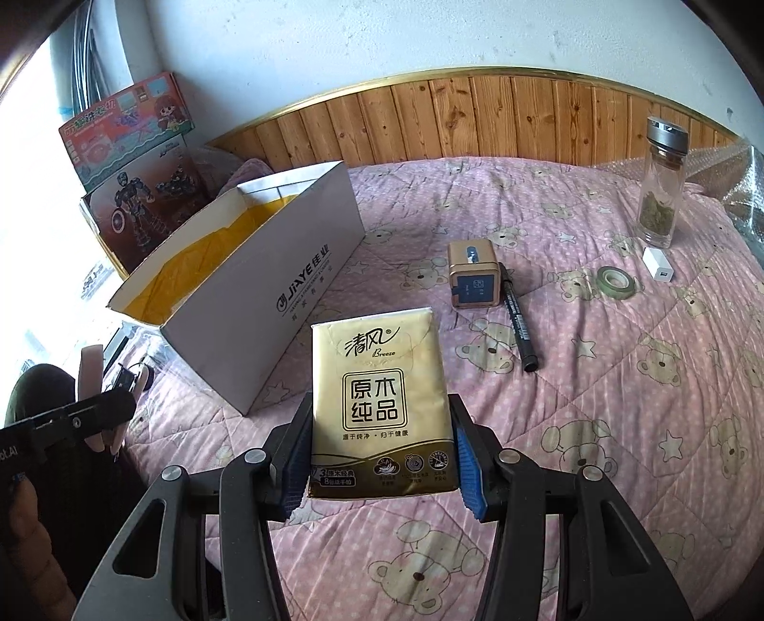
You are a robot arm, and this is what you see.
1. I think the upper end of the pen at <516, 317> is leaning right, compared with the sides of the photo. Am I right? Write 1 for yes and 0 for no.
0
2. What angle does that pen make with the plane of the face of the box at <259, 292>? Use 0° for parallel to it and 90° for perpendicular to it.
16 degrees
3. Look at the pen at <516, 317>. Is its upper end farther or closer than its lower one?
farther
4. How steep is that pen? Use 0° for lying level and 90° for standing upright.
1 degree
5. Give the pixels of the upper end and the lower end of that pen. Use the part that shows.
<498, 262> and <531, 372>
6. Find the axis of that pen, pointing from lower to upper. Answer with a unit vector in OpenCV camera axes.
(0.07, -0.72, 0.69)
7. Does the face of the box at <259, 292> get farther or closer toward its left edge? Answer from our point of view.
closer
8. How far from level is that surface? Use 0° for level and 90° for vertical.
88 degrees
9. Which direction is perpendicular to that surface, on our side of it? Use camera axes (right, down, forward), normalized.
(0.92, 0.12, -0.38)
